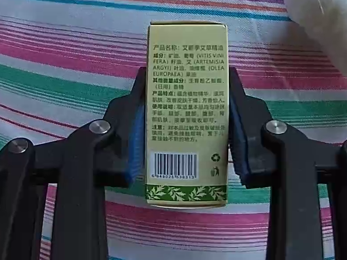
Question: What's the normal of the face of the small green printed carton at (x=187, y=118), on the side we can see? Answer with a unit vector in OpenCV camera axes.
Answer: (-0.10, 0.10, -0.99)

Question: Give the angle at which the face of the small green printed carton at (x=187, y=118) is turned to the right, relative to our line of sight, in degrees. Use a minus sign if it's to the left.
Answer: -3

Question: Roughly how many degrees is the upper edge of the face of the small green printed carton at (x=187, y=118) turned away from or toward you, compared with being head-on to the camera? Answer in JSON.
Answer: {"direction": "toward", "degrees": 3}

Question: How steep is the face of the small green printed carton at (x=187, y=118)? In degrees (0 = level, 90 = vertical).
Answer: 2°.

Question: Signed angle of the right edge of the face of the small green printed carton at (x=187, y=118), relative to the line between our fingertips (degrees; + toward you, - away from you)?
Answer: 3

